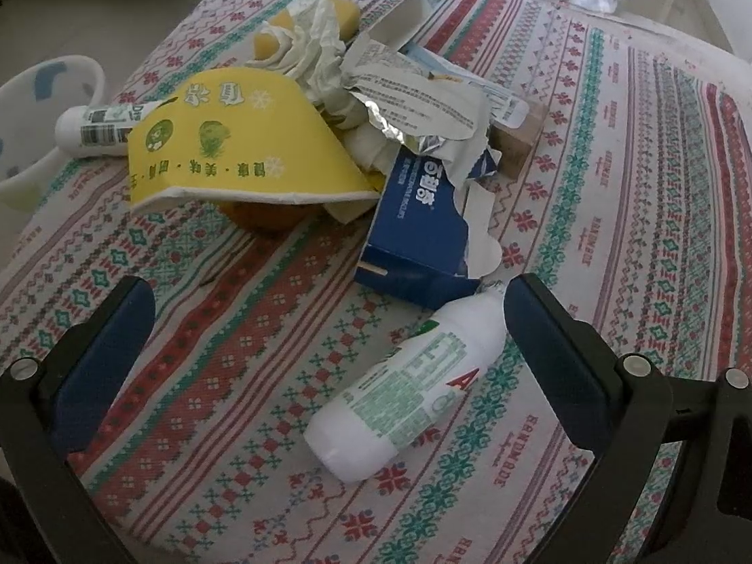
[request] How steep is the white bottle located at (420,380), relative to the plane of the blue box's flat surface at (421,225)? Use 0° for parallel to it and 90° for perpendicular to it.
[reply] 3 deg
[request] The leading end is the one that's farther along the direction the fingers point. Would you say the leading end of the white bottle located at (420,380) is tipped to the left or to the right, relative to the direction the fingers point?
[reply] to the right
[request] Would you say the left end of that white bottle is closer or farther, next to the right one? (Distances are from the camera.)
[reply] closer
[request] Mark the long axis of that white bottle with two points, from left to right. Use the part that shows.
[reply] (322,462) and (509,288)
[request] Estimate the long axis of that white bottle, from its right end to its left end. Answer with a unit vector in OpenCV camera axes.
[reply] (-0.73, 0.61, -0.31)
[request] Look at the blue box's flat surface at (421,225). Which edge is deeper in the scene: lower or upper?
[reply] the upper edge
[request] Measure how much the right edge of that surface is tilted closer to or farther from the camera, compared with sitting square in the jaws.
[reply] 7 deg farther from the camera
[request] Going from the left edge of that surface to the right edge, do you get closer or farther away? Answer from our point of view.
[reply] farther away
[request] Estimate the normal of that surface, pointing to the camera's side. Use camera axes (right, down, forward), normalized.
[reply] (0.22, -0.29, -0.93)
